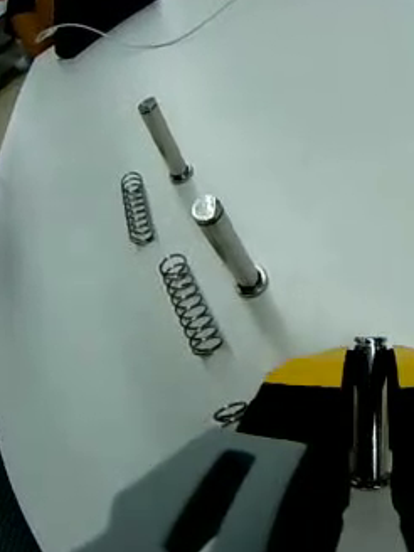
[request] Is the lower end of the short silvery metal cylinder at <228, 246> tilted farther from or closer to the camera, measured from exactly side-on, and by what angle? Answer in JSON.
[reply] {"direction": "farther", "degrees": 53}
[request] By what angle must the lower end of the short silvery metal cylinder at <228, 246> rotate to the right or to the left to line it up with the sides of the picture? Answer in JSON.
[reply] {"turn": "left", "degrees": 33}
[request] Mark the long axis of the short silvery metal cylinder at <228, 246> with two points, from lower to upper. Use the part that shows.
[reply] <260, 293> and <198, 198>
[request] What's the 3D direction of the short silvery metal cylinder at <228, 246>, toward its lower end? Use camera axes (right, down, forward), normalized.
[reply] (0.40, 0.45, 0.80)
